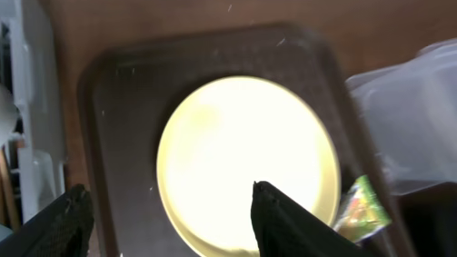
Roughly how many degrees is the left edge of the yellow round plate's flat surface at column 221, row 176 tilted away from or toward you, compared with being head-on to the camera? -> toward me by 18°
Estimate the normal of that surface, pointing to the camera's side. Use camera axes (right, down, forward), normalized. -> (0.33, -0.16, -0.93)
